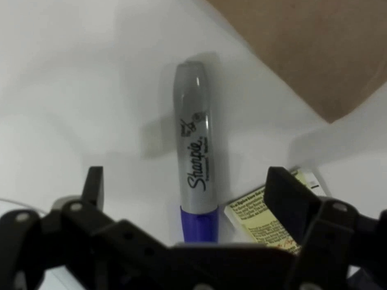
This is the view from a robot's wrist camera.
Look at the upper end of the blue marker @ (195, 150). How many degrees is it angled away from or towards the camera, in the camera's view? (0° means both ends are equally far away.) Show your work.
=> Ends: upper (189, 61); lower (200, 242)
Axis, lower to upper (right, down, forward): [-0.05, -0.94, -0.33]
Result: 22 degrees towards
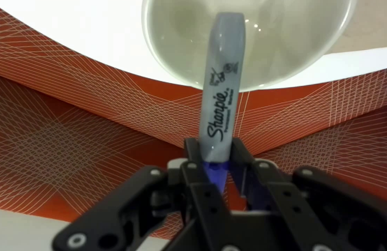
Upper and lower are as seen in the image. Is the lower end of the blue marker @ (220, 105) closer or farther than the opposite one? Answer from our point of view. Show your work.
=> Ends: lower (209, 190); upper (231, 12)
Axis, upper to lower (right, down, forward): [-0.08, 0.94, 0.32]
Result: Farther
